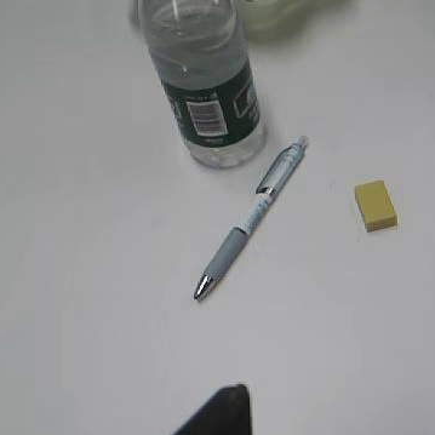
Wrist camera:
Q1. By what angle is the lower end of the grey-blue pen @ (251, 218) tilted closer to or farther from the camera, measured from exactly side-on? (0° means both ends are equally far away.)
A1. Closer to the camera by 29°

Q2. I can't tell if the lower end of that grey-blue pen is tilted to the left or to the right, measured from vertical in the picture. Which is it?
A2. To the left

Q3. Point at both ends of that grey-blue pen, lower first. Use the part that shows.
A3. (197, 300) and (304, 136)

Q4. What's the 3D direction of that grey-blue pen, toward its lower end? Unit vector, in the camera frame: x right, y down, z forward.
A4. [-0.50, 0.74, -0.45]

